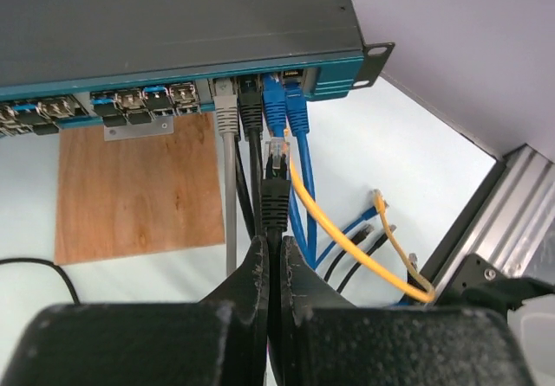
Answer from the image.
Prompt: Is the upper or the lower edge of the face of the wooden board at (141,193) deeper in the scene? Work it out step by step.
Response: Normal (right, down, forward): (0.08, -0.31, -0.95)
Result: Upper.

